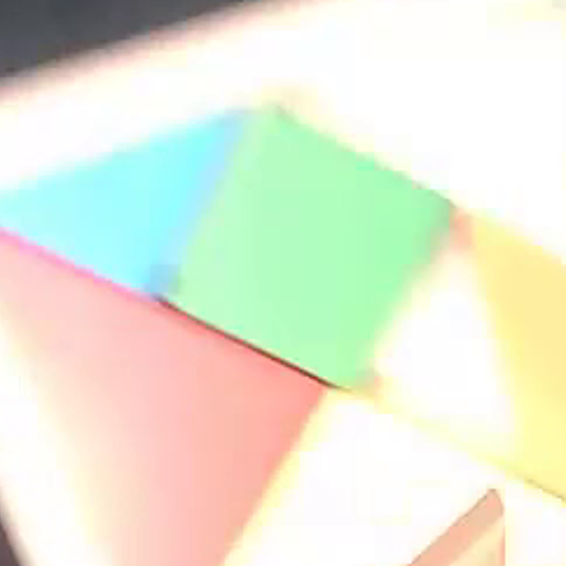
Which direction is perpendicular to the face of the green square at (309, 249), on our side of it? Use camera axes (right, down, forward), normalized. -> [-0.04, 0.09, -0.99]
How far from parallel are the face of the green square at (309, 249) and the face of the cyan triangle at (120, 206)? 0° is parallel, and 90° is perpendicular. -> 1 degree
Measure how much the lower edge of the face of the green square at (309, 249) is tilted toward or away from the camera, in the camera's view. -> 4 degrees away from the camera
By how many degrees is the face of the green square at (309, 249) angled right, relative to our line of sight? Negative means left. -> -1
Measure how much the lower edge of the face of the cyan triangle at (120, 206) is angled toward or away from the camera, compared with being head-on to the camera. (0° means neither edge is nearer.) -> 3 degrees away from the camera
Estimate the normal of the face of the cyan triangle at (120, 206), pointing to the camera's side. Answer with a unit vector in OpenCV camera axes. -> [-0.06, 0.11, -0.99]
